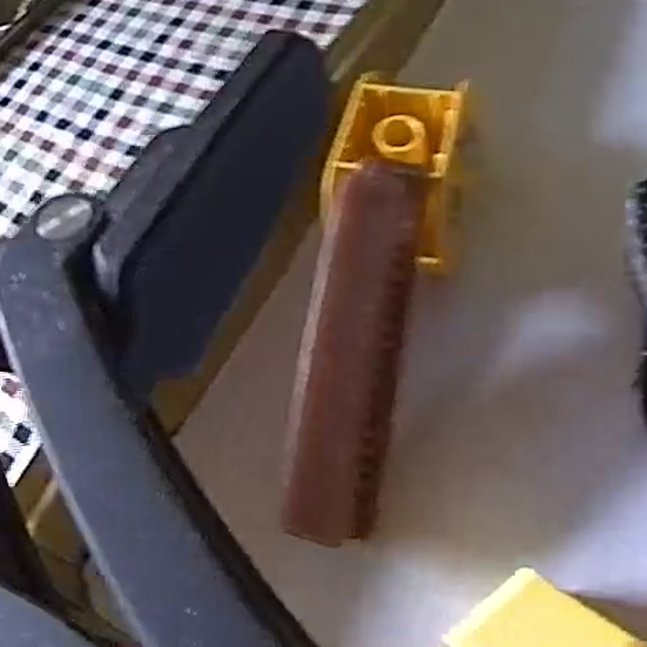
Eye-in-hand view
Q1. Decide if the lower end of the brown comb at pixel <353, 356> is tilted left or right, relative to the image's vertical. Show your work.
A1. Ends: lower <325, 545>; upper <391, 164>
Result: left

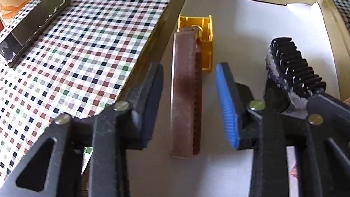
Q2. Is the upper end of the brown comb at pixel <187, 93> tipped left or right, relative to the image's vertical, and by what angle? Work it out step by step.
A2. Ends: upper <188, 26>; lower <185, 158>
Result: right by 1 degree

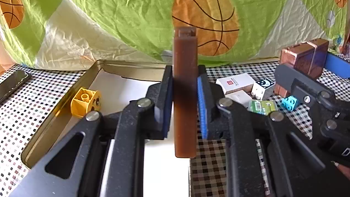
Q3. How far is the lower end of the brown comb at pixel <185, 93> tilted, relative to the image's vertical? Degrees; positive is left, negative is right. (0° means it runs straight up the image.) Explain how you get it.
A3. Ends: lower <186, 158>; upper <183, 26>
Result: -1

